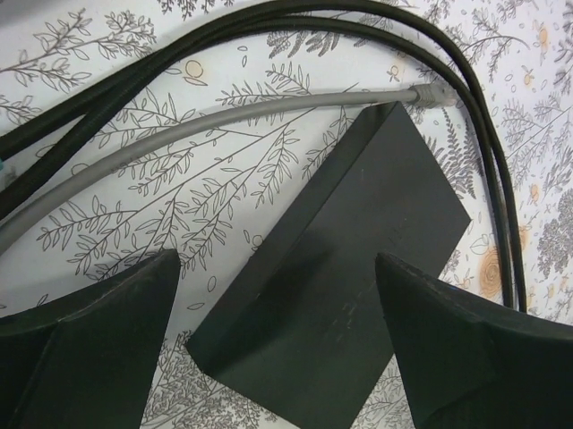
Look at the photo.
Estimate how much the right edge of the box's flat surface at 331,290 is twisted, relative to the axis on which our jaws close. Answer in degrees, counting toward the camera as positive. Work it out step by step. Normal (right, down, forward): (0.53, 0.11, -0.84)
Line between the fingertips: (1.00, 0.00, 0.02)
Result: -31
